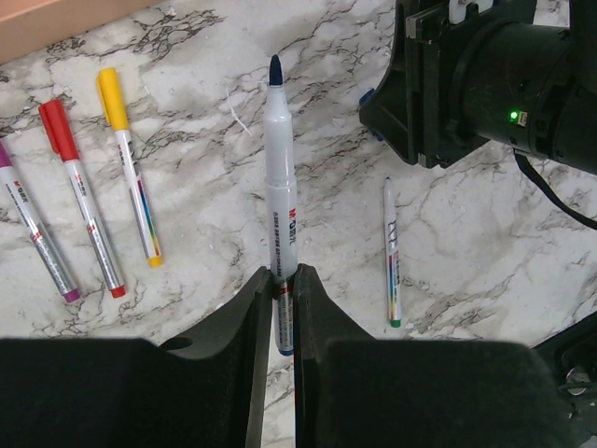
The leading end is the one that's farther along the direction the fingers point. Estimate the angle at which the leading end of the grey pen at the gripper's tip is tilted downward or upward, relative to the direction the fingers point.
upward by 73 degrees
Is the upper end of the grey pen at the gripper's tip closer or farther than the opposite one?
closer
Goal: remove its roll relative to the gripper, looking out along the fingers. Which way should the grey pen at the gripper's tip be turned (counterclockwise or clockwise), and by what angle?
0 degrees
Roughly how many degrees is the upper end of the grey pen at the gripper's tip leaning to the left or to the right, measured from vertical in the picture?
to the left by 2 degrees
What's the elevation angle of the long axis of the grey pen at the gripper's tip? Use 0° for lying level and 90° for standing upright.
28 degrees
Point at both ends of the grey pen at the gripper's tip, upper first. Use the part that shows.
(276, 55) and (285, 356)
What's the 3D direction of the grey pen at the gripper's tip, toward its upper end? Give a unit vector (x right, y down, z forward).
[0.00, -0.84, -0.54]
